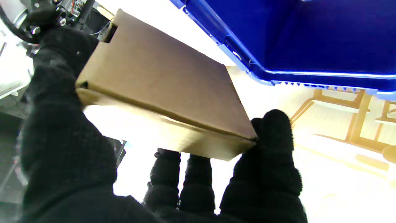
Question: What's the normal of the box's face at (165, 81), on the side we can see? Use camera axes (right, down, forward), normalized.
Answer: x=0.47, y=-0.63, z=-0.62

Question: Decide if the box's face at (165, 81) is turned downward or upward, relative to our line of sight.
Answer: upward

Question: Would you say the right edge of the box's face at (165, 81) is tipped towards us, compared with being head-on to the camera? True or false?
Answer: false

